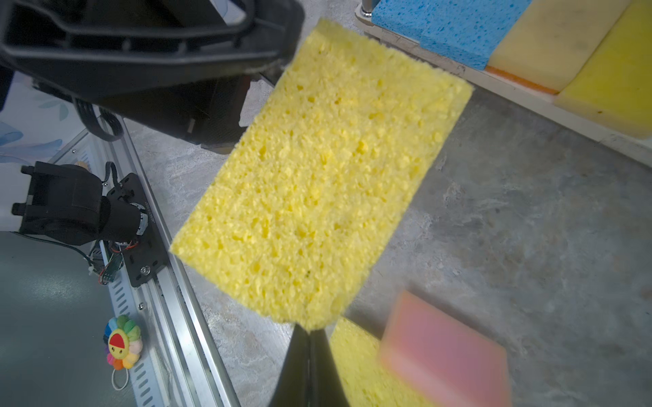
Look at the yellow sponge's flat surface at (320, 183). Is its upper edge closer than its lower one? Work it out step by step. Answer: Normal (right, down, forward): [-0.04, -0.15, -0.99]
Result: nope
